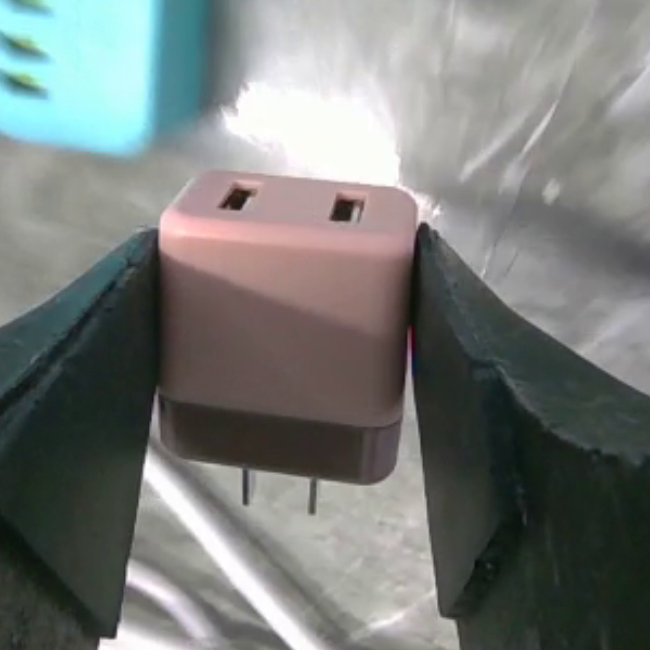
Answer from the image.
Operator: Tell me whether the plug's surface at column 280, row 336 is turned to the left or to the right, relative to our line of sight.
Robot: left
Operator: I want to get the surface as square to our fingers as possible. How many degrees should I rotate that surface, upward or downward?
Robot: turn it down by 36 deg
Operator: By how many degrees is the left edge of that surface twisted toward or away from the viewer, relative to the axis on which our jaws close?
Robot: away by 6 deg
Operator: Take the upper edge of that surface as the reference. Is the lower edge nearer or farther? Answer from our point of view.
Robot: farther
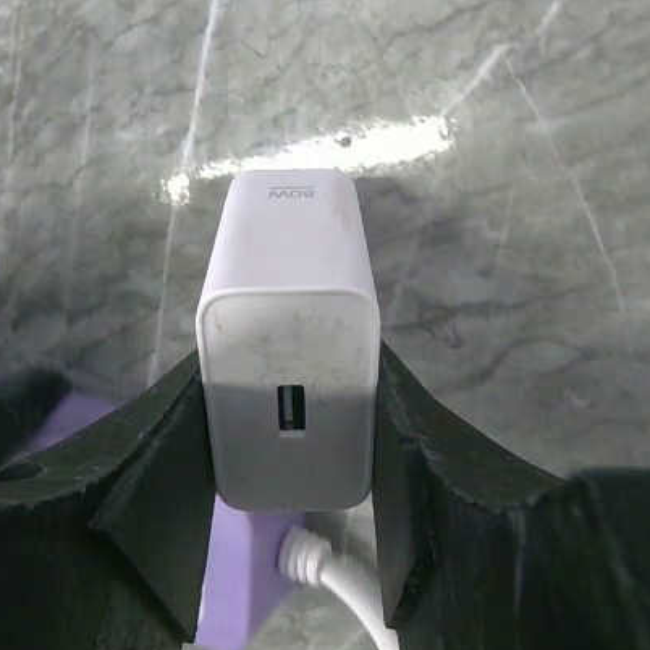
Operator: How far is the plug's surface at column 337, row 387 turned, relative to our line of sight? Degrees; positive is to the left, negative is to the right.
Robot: -1
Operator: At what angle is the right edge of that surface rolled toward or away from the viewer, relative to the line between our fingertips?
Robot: 0 deg
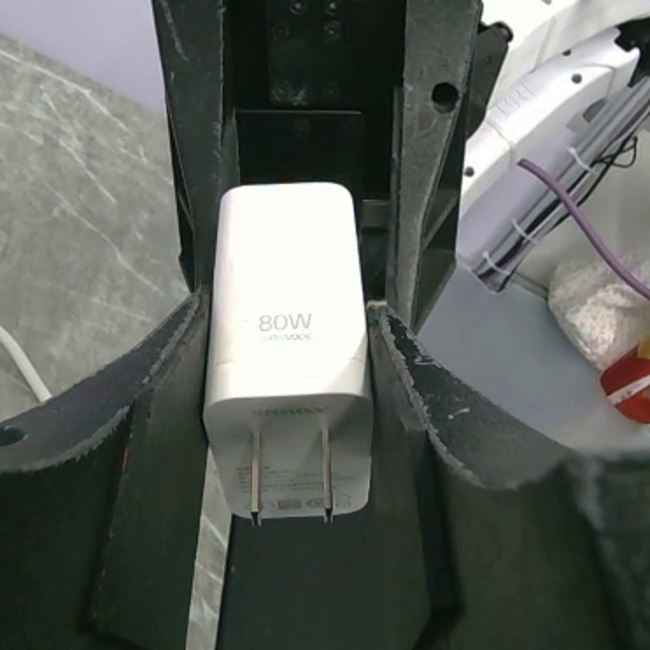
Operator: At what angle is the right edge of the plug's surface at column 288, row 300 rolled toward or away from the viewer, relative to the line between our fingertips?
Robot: 0 deg
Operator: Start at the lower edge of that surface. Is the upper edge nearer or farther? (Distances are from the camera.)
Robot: farther
